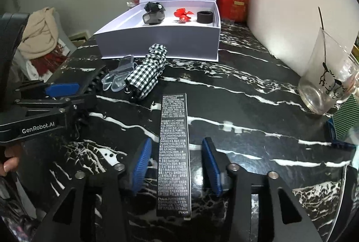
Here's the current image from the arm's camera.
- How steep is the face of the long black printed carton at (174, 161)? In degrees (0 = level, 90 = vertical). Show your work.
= Normal (right, down, forward): [-0.07, -0.50, -0.86]
Up: [-0.05, -0.50, -0.86]
Result: 1 degree
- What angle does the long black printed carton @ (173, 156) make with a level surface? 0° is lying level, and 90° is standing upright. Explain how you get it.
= Ends: upper (174, 93); lower (173, 217)
Axis, lower to upper (right, down, forward): [-0.01, -0.86, 0.51]
Up: [-0.05, -0.50, -0.86]
Result: 0 degrees
